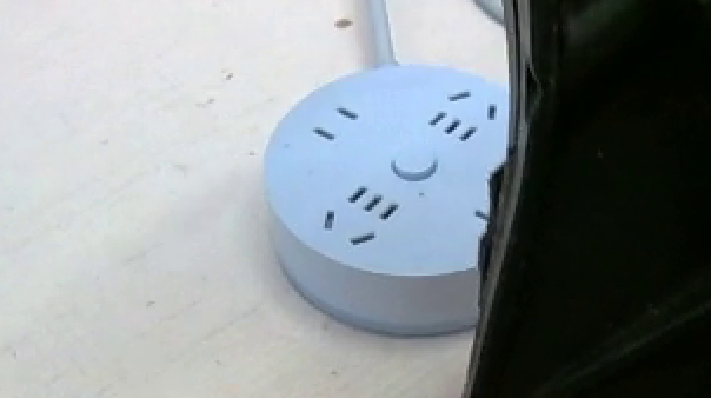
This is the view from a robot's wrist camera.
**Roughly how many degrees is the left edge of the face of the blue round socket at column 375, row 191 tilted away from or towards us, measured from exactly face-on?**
5 degrees away.

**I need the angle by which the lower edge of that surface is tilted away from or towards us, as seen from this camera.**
47 degrees towards.

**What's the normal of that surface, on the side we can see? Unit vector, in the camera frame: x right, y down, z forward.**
x=-0.08, y=-0.73, z=-0.68

